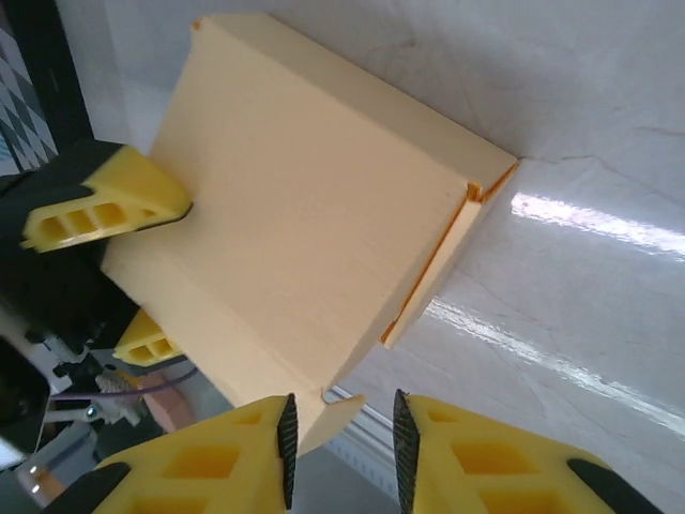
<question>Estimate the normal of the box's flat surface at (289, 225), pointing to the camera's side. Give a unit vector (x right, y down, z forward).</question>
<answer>x=-0.45, y=0.09, z=-0.89</answer>
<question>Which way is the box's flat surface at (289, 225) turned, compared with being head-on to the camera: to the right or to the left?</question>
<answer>To the left</answer>
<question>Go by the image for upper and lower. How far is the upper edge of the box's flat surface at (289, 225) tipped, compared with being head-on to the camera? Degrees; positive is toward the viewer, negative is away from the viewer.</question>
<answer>2</answer>
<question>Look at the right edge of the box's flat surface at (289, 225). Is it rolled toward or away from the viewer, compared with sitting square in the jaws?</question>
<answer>Toward the viewer</answer>
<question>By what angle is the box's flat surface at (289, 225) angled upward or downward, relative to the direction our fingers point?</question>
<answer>21 degrees upward</answer>
